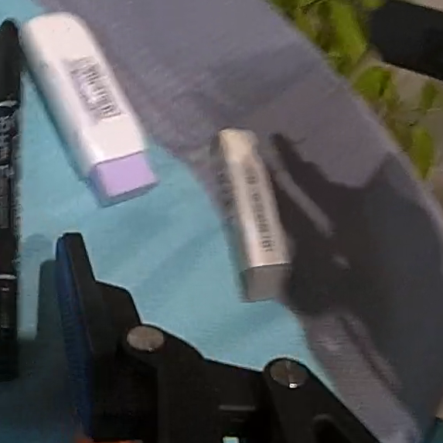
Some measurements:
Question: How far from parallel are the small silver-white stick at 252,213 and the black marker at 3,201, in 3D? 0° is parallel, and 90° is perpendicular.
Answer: 5°

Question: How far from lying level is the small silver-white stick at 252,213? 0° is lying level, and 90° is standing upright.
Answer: 5°

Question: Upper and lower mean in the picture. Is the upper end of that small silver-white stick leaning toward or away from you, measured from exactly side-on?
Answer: away from me

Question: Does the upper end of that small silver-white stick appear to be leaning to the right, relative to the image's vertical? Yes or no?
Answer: no

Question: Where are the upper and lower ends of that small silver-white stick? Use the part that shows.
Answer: 230,127 and 269,299

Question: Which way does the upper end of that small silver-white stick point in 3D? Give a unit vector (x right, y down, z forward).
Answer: x=-0.21, y=-0.94, z=0.27

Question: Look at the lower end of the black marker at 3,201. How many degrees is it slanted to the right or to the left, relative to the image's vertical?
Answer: 0°

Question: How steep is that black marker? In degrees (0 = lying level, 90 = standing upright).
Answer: 0°

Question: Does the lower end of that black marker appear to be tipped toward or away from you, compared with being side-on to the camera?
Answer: toward me

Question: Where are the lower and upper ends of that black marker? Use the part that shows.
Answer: 5,382 and 2,19

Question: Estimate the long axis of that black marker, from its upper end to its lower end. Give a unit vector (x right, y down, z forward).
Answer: x=0.23, y=0.91, z=-0.36

